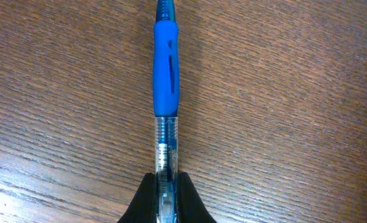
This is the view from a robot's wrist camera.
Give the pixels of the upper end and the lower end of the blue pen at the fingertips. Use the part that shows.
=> 165,0 and 166,222
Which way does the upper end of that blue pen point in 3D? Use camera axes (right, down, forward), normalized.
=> x=0.00, y=-1.00, z=-0.01
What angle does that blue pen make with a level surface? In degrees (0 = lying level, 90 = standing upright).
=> 1 degree
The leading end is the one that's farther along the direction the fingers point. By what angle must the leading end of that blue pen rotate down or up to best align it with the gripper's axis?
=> turn it down by 65 degrees
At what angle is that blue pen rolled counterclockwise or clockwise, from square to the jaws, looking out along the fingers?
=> counterclockwise by 1 degree
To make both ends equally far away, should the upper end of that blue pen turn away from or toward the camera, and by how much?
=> turn it away from the camera by 1 degree
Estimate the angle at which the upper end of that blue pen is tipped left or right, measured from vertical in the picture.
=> 0 degrees
